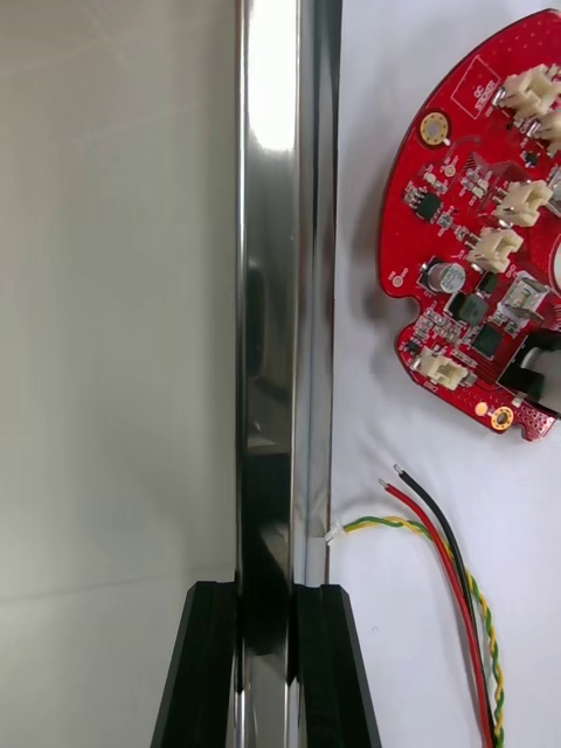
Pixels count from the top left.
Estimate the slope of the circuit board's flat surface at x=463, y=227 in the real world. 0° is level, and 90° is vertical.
8 degrees

